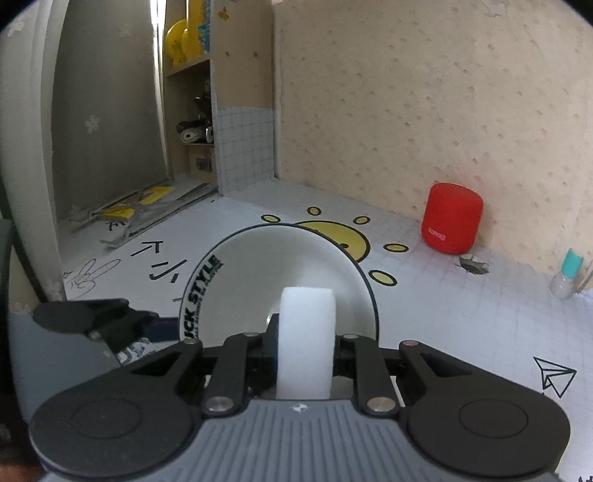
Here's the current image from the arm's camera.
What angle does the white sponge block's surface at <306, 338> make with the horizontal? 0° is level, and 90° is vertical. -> 38 deg
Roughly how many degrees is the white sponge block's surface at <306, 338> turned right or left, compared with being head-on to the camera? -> Left by 2 deg
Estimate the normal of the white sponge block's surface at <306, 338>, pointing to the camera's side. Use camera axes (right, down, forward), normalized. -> x=-0.07, y=-0.38, z=-0.92
